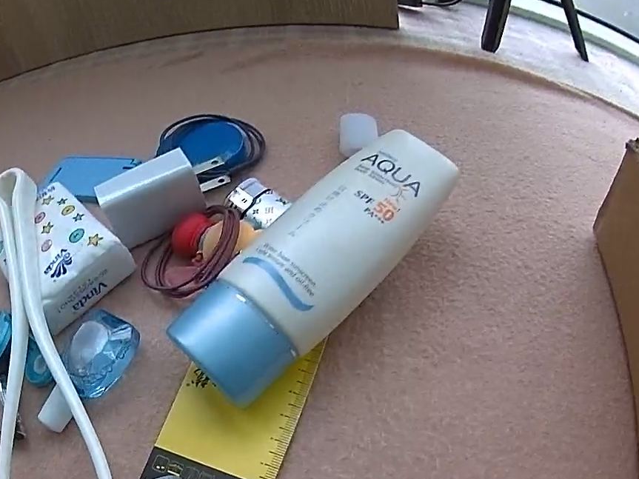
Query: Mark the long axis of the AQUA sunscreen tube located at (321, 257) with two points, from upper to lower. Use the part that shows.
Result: (432, 140) and (206, 377)
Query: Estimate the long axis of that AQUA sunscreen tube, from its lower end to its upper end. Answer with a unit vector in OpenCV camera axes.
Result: (0.63, -0.66, 0.40)
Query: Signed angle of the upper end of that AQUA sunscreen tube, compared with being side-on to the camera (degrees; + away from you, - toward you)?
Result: 26
